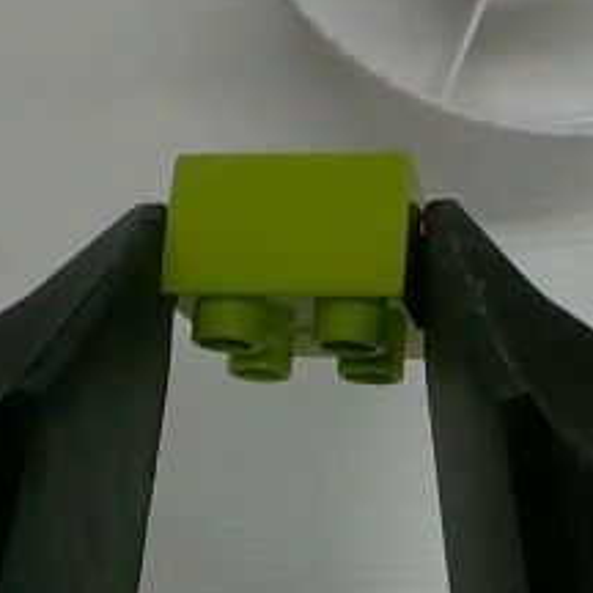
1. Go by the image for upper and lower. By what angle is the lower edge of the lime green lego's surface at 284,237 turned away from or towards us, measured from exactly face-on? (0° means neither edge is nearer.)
16 deg towards
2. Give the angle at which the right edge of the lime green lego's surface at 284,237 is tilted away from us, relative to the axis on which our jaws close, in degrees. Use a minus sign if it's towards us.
-5
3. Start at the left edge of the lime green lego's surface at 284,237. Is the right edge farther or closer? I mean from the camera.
closer
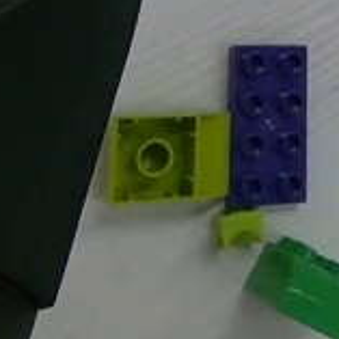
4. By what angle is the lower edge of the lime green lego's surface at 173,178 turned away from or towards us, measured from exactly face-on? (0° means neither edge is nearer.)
6 deg away
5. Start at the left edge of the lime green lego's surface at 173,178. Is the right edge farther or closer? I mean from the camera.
farther
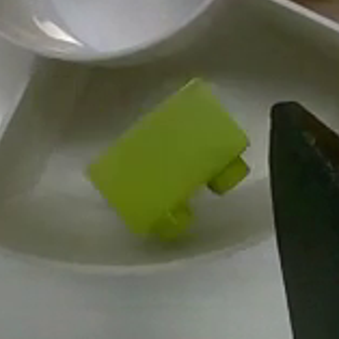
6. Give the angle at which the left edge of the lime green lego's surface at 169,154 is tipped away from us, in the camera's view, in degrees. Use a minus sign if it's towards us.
4
